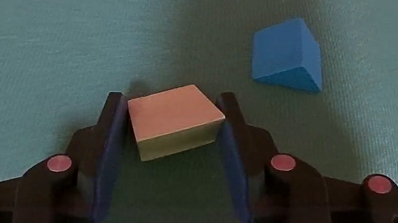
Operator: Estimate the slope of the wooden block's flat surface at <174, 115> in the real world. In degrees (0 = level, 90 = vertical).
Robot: 32°.
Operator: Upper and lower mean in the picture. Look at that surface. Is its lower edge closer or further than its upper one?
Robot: Closer.
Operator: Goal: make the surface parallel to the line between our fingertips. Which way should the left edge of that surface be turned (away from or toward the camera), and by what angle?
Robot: Turn it toward the camera by 10°.
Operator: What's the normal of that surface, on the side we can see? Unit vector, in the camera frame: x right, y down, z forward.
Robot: (-0.13, -0.78, -0.61)
